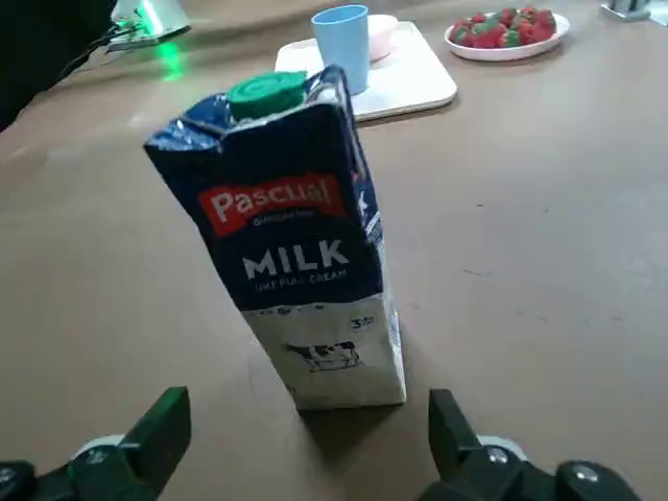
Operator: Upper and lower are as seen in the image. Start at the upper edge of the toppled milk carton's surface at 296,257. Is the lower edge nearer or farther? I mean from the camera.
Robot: farther
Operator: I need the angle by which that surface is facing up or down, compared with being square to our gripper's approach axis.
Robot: down by 36 degrees
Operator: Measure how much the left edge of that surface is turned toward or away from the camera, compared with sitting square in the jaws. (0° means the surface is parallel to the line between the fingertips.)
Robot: 0 degrees
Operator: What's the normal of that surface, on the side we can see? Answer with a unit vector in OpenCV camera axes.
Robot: (0.01, 0.68, -0.74)
